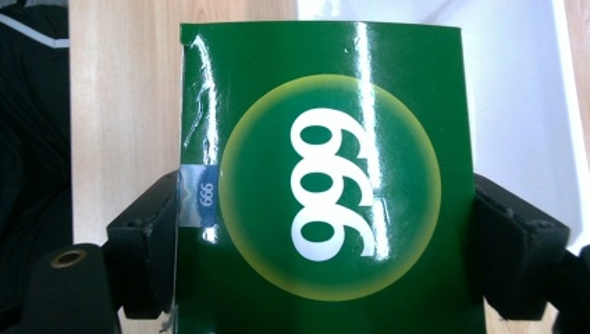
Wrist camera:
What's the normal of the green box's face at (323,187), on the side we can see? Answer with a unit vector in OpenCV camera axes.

[0.02, -0.06, -1.00]

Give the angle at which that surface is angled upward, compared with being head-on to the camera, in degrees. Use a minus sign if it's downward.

0

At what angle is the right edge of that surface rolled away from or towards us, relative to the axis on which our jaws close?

1 degree away from us

